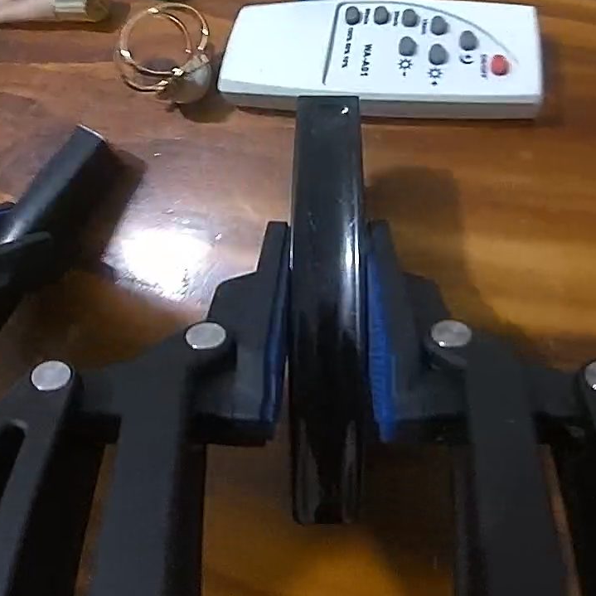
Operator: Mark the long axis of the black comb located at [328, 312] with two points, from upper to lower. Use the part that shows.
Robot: [332, 96] and [323, 524]
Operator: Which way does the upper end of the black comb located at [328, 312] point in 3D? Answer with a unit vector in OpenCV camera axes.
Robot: (0.04, -0.98, 0.20)
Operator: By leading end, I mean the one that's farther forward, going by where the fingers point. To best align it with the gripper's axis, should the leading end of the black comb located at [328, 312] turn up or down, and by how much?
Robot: turn it down by 42 deg
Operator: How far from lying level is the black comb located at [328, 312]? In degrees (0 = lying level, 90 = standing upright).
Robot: 4 deg
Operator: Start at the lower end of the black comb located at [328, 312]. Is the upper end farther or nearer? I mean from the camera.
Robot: farther
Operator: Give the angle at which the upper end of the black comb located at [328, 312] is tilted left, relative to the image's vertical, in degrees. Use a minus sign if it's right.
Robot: -1
